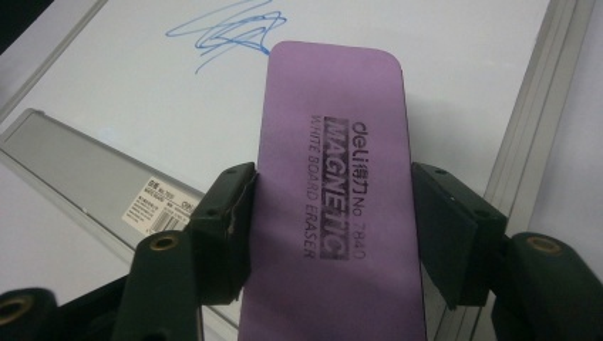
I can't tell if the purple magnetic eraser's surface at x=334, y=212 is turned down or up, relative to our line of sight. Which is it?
up

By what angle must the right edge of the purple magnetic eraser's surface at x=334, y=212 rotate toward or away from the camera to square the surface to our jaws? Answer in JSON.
{"turn": "none", "degrees": 0}

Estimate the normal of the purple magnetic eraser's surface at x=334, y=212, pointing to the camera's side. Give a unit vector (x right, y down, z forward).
(0.01, -0.36, -0.93)

